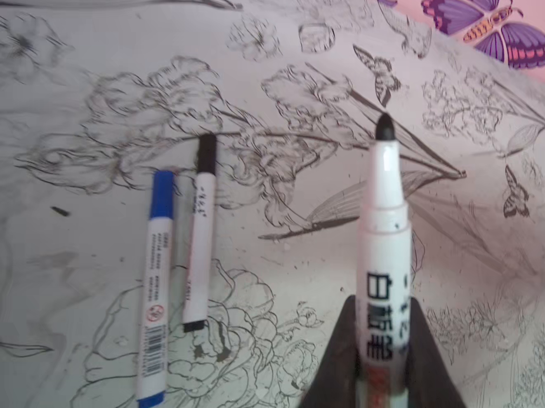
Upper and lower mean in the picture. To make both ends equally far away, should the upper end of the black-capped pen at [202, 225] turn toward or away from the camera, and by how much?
Turn it toward the camera by 16 degrees.
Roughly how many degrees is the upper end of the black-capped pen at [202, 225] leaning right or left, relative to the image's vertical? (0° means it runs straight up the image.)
Right by 4 degrees.
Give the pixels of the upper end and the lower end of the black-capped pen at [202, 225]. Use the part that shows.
[208, 133] and [195, 330]
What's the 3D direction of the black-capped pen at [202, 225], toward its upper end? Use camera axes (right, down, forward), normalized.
[-0.06, -0.95, 0.31]
